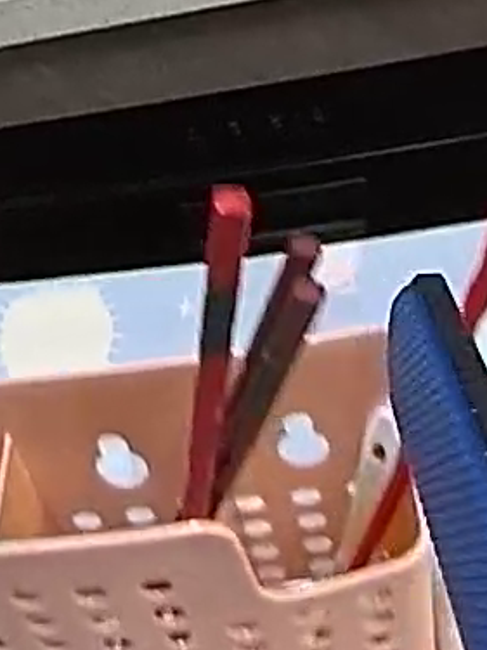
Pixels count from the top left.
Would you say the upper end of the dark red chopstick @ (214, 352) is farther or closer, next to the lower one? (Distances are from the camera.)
Closer
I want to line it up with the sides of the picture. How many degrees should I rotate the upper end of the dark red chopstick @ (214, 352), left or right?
Turn it 7° left
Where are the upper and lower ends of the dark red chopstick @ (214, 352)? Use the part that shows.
(233, 185) and (193, 518)
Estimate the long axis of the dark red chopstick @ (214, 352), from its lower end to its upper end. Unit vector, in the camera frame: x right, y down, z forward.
x=0.10, y=-0.72, z=-0.69
